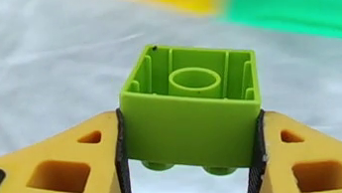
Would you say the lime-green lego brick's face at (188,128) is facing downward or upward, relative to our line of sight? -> Down.
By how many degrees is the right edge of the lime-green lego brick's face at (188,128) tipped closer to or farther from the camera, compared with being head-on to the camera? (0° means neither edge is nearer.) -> Closer by 5 degrees.
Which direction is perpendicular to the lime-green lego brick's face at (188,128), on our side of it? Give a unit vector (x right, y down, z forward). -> (-0.11, 0.49, -0.86)
